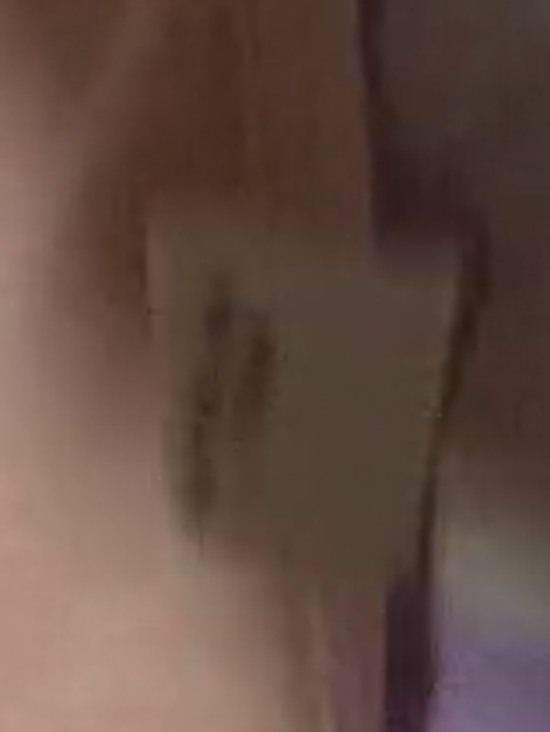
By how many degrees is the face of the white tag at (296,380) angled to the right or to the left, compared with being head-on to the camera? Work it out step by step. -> Normal (right, down, forward): [-0.42, 0.30, -0.86]
Result: to the left by 25°
